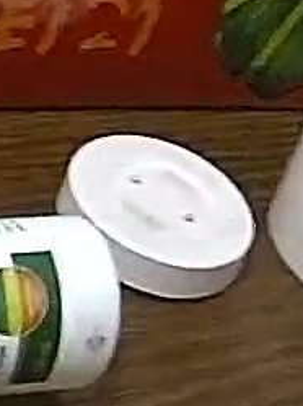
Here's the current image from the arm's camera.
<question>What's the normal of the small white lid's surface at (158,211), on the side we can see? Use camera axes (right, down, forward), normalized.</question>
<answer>x=0.34, y=-0.75, z=-0.57</answer>
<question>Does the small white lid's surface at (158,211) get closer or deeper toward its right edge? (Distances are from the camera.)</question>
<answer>Deeper</answer>
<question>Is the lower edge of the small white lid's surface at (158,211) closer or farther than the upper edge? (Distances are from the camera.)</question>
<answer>Closer</answer>
